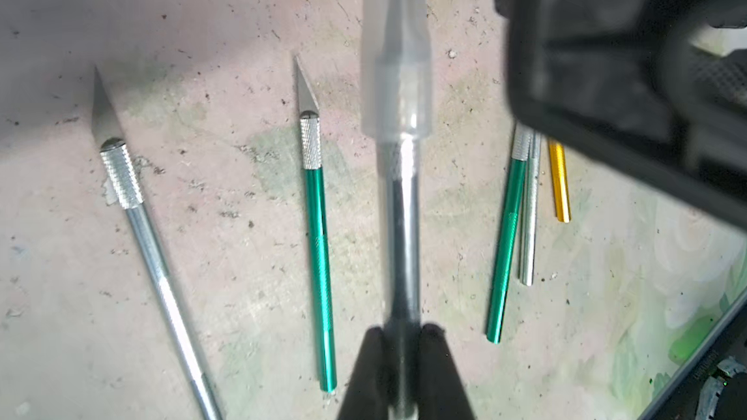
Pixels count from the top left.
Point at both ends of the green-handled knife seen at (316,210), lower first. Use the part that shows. (329,391) and (304,56)
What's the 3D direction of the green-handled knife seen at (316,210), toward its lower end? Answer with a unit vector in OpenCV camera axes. [0.07, 0.93, 0.37]
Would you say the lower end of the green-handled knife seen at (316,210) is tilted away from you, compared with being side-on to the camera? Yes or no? Yes.
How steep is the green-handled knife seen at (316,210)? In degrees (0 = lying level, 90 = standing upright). 1°.
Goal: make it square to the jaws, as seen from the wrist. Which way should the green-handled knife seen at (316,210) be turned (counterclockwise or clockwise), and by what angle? Turn it 3° clockwise.
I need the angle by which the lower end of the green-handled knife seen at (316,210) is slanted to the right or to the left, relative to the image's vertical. 4° to the right.
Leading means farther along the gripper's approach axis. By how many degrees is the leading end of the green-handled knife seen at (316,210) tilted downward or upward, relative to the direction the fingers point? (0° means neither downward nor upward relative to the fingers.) 70° upward.
